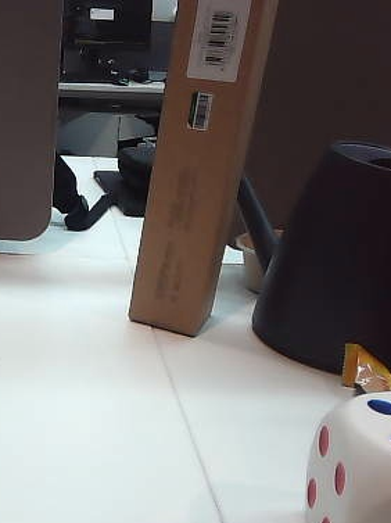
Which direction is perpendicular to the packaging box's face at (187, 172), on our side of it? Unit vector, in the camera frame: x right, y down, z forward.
x=-0.30, y=0.23, z=-0.93
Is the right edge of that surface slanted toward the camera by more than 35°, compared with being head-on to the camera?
Nope
